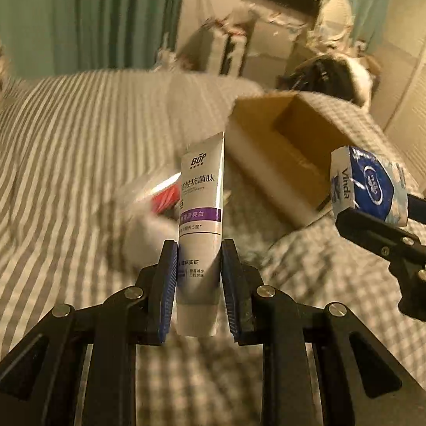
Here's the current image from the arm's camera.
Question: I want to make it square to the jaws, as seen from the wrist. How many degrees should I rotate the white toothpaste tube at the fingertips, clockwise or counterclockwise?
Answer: turn it 3° CCW

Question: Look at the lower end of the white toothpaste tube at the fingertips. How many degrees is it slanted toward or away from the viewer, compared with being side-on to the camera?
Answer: 9° toward

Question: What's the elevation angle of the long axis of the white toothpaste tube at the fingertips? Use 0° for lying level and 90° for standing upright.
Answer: 22°

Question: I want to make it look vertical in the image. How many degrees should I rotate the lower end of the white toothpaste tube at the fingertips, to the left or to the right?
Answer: turn it 2° right

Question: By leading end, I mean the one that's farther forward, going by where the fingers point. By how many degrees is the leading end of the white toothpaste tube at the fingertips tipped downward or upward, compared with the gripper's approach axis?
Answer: 56° up

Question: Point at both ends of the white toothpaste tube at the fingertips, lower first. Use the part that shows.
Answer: <195, 336> and <203, 131>

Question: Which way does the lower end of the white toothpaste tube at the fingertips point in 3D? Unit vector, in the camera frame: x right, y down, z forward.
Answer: x=-0.02, y=0.97, z=-0.23

